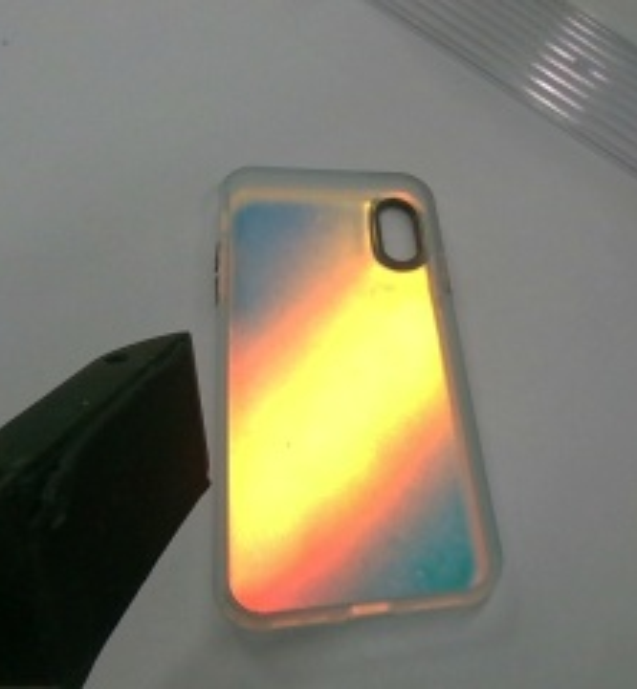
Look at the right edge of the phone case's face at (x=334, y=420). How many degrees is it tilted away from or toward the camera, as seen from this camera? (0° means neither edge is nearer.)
away from the camera by 5°

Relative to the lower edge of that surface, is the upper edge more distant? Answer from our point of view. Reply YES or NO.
YES

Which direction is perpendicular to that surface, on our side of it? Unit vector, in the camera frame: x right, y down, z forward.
(0.07, -0.49, -0.87)

